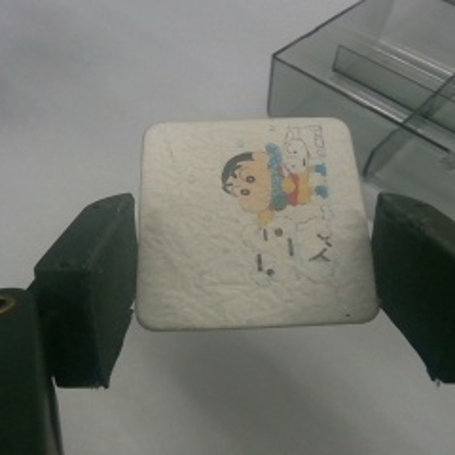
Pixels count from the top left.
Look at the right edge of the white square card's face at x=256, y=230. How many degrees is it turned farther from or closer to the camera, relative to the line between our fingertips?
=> 1° closer.
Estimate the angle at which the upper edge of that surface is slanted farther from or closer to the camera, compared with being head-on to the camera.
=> 18° farther.
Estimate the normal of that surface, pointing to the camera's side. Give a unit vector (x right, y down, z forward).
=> (0.00, -0.31, -0.95)
